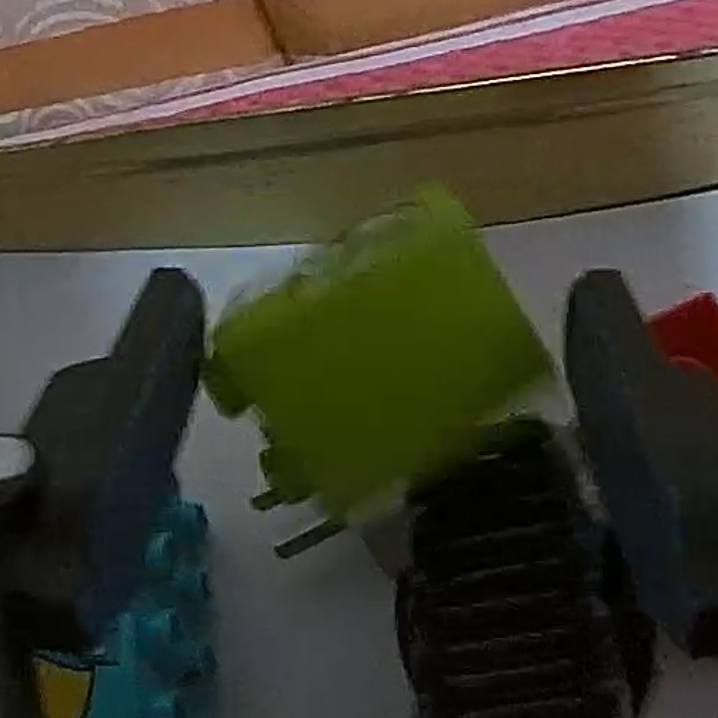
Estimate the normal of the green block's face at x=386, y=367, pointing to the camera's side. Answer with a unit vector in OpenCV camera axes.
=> x=0.11, y=0.21, z=-0.97
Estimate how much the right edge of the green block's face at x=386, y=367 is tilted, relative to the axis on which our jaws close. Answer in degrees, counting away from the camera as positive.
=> 7
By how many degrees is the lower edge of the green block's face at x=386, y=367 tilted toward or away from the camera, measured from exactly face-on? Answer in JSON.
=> {"direction": "away", "degrees": 13}
